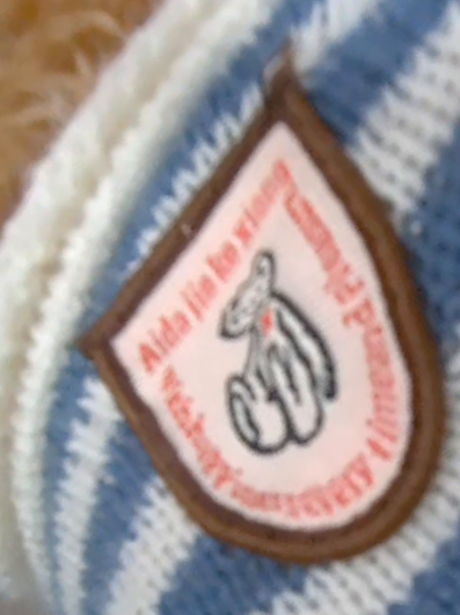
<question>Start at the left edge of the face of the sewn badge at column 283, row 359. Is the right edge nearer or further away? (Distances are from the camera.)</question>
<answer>nearer</answer>
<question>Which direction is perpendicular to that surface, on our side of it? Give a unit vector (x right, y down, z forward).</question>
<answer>(-0.68, -0.04, -0.74)</answer>
